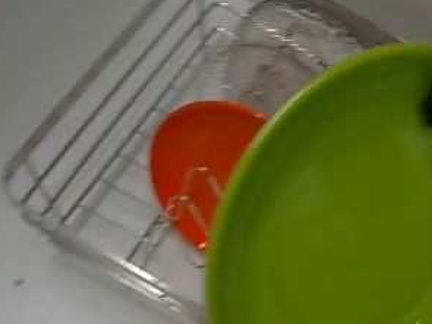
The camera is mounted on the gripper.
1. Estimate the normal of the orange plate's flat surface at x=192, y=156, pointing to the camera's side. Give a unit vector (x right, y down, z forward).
x=-0.42, y=0.49, z=-0.77
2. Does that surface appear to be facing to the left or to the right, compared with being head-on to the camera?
to the left
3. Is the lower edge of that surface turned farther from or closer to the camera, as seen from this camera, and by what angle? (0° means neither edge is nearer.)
33 degrees farther from the camera
